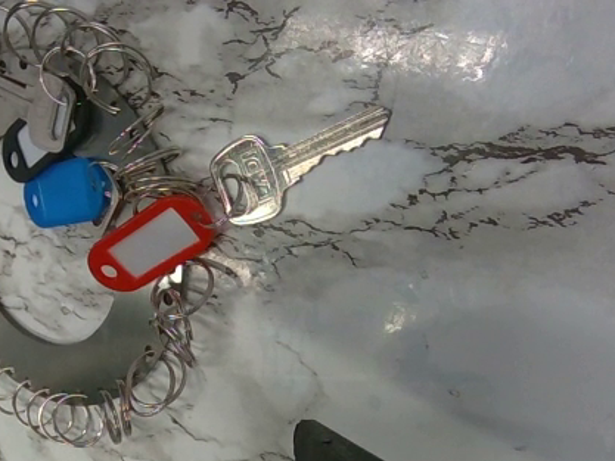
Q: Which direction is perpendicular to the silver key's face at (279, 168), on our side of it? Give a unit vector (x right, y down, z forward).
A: [-0.37, 0.14, -0.92]
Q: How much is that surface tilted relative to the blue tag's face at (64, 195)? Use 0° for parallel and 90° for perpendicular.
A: 9°
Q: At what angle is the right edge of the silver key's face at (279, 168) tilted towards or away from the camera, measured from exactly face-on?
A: 24° towards
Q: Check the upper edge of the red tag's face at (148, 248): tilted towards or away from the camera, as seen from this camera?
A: towards
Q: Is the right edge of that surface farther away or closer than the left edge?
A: closer
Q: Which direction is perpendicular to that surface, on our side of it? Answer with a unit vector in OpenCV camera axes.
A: [-0.08, 0.49, -0.87]
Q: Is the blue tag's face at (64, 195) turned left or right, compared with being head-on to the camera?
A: left
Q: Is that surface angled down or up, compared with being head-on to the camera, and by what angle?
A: 7° down
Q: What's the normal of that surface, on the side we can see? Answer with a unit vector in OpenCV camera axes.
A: [-0.50, 0.08, -0.86]
